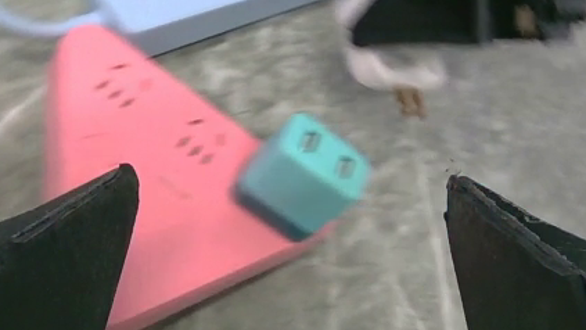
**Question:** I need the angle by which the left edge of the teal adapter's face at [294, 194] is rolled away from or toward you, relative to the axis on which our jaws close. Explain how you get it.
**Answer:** Normal (right, down, forward): (-0.26, 0.63, -0.73)
Line between the fingertips: (1.00, 0.01, -0.04)
Result: Away by 13 degrees

